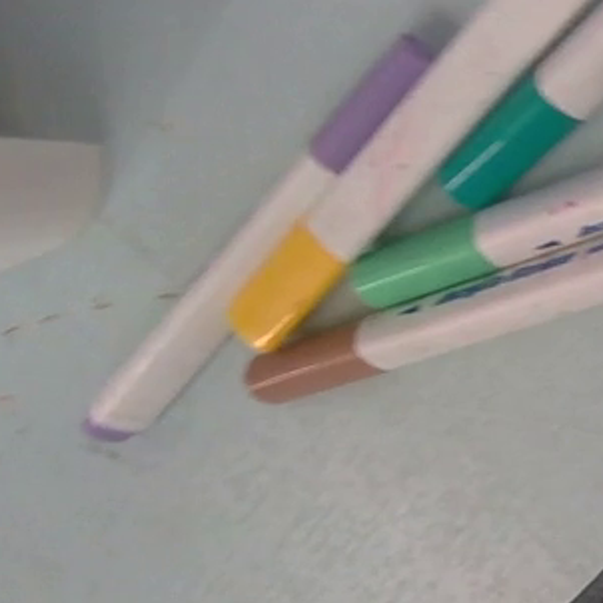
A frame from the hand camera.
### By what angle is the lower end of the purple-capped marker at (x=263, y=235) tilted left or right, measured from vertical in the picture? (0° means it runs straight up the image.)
left by 38 degrees

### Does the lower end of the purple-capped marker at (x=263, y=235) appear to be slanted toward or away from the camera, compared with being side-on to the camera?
away from the camera

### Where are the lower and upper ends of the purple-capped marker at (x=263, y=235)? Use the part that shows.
(x=102, y=441) and (x=418, y=39)

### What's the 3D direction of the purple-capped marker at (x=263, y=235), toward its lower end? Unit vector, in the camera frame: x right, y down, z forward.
x=-0.53, y=0.67, z=0.52

